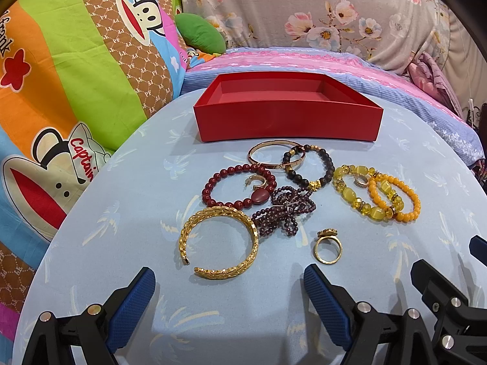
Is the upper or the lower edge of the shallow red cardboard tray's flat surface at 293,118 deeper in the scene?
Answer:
lower
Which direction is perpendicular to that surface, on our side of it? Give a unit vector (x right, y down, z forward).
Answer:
(-0.03, 0.67, -0.74)
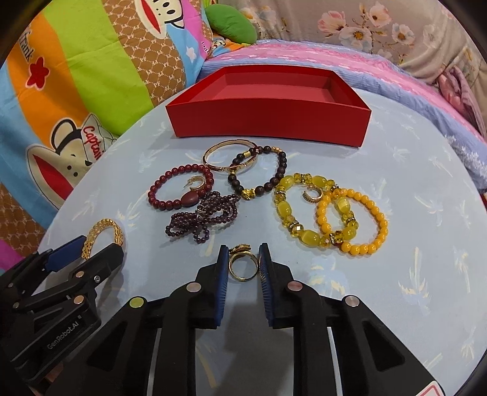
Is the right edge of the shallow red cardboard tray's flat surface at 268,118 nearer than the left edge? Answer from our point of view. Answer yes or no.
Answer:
yes
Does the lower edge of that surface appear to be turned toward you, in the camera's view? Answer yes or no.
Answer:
no
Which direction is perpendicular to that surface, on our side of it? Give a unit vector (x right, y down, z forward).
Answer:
(-0.22, 0.78, -0.58)
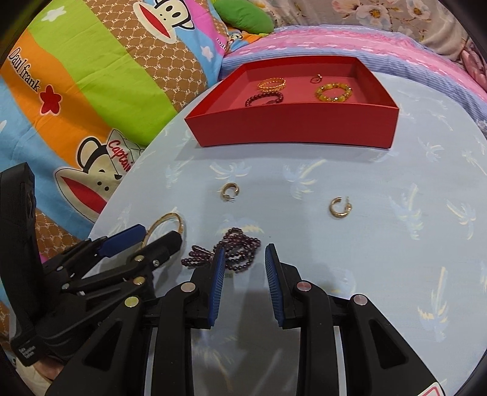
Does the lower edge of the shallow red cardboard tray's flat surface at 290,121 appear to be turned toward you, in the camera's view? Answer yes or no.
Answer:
no
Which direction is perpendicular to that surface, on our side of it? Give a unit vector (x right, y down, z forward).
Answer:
(-0.29, 0.83, -0.48)
